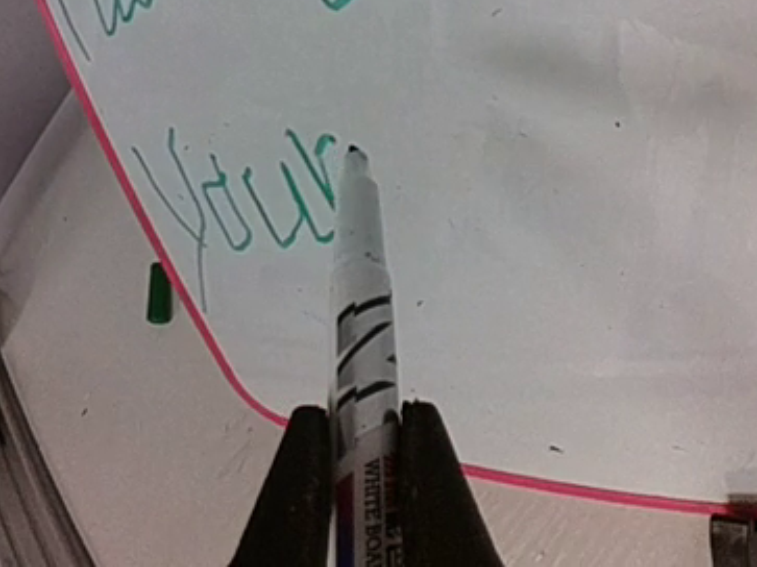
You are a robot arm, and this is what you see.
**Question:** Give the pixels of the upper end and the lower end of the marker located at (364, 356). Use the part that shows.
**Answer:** (360, 146) and (369, 566)

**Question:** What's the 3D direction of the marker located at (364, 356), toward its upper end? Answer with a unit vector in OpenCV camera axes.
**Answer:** x=-0.03, y=-0.70, z=0.72

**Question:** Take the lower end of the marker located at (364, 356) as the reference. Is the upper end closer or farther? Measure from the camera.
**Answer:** farther

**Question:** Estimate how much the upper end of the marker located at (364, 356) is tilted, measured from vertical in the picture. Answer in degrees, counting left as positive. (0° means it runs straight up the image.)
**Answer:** 1

